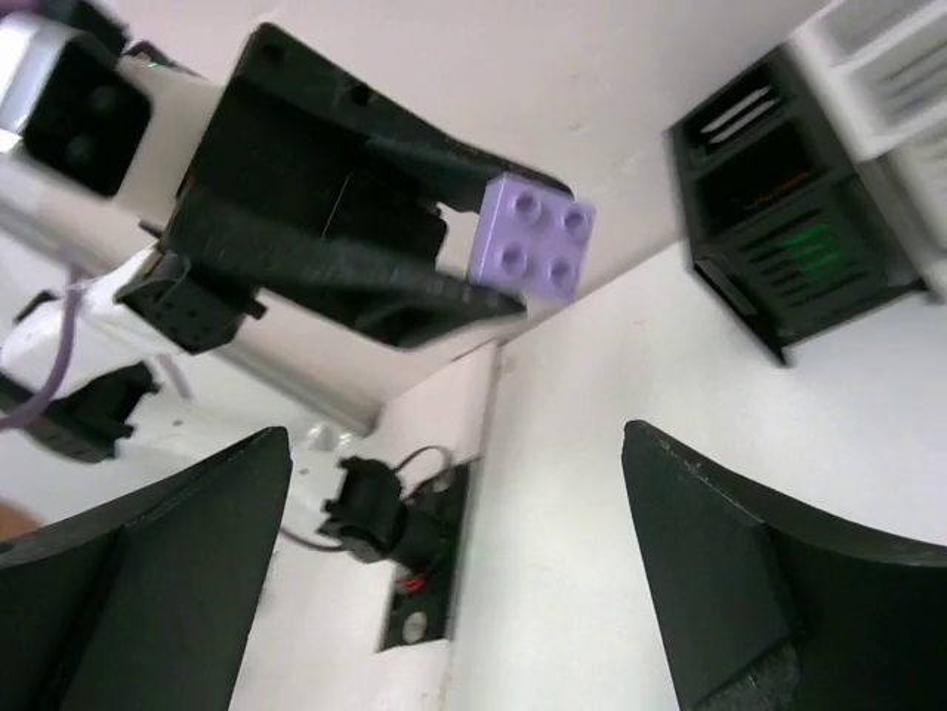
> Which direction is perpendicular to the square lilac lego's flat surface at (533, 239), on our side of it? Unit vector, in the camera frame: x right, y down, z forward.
(0.06, 0.01, -1.00)
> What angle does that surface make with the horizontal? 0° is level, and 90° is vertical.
67°
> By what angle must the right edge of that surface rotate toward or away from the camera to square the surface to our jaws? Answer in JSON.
{"turn": "toward", "degrees": 4}
